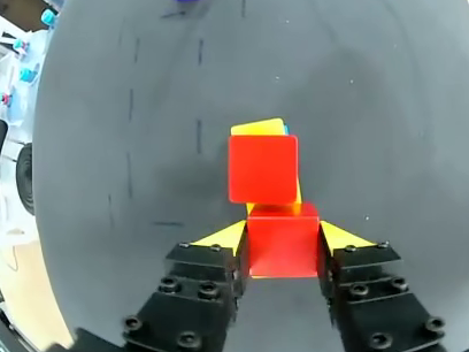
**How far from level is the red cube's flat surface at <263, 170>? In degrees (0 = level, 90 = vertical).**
2 degrees.

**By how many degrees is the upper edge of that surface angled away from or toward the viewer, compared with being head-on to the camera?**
Toward by 3 degrees.

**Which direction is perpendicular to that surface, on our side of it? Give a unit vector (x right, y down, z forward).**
x=-0.20, y=0.07, z=-0.98

